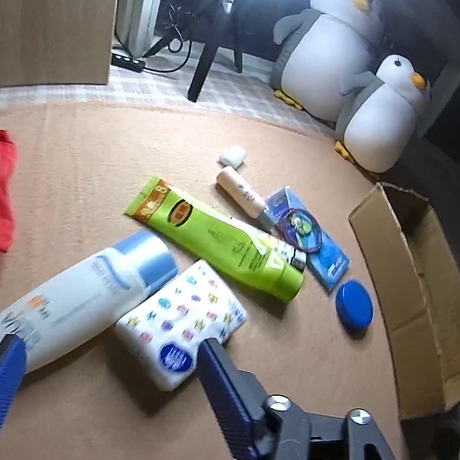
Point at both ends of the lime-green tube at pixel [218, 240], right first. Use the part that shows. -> [296, 294] and [136, 191]
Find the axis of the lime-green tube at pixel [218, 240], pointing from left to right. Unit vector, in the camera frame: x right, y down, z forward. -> [0.85, 0.52, -0.03]
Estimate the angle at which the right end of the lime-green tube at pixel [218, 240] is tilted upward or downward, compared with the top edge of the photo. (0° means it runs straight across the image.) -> Downward by 33°
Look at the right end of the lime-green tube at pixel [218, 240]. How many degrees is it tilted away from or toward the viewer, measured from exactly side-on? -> Toward the viewer by 3°
